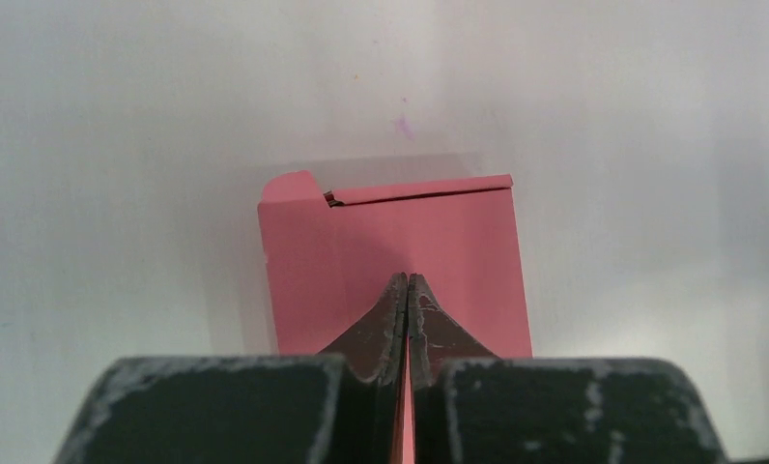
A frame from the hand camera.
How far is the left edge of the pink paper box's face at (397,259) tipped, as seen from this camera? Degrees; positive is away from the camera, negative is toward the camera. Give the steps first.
Normal (right, down, forward): x=0.38, y=-0.02, z=-0.92
Result: -24
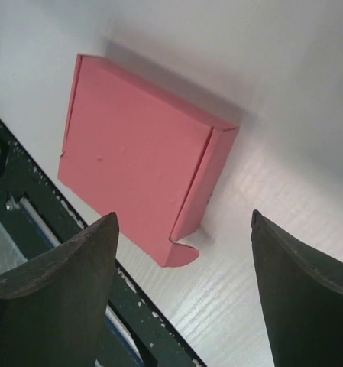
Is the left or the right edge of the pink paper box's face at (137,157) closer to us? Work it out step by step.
Normal (right, down, forward): x=-0.61, y=0.19, z=-0.77
Result: right
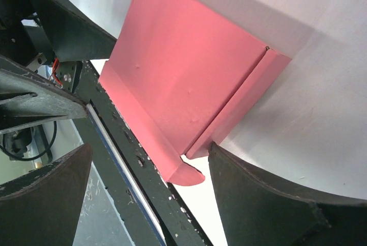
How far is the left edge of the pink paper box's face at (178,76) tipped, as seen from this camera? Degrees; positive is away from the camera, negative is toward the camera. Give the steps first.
Normal (right, down, forward): x=-0.61, y=0.02, z=-0.79
Result: 39
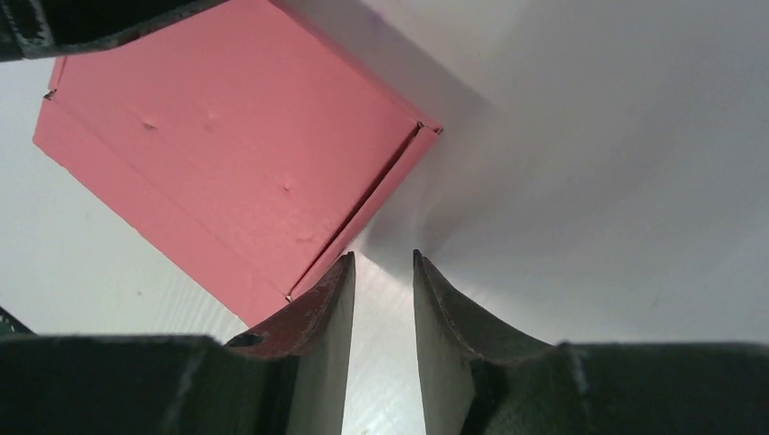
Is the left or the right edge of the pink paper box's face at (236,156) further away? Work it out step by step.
Normal (right, down, forward): x=-0.27, y=0.28, z=-0.92
Result: left
